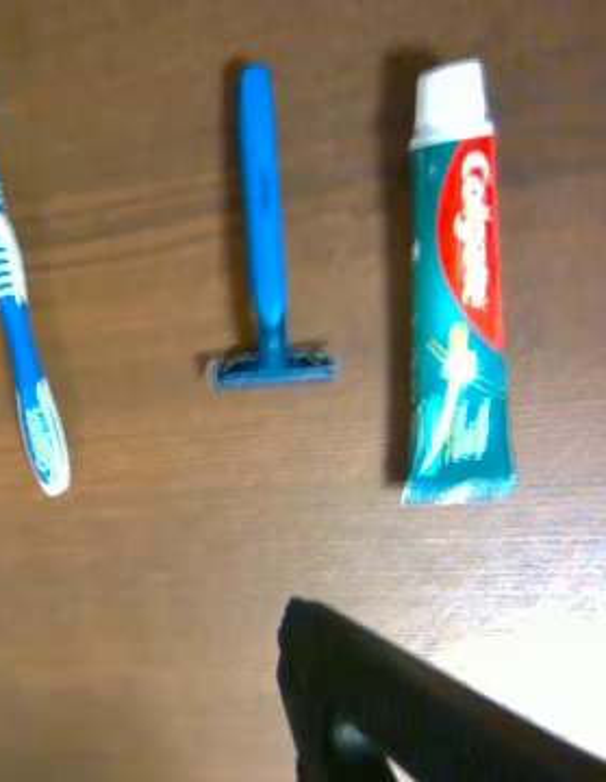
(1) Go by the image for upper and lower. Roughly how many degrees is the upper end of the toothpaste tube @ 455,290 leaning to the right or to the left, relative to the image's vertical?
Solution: To the left by 2°
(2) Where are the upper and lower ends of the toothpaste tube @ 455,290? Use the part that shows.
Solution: 448,65 and 462,506
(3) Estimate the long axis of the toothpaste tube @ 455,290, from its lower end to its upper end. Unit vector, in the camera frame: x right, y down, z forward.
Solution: x=-0.06, y=-0.97, z=-0.23
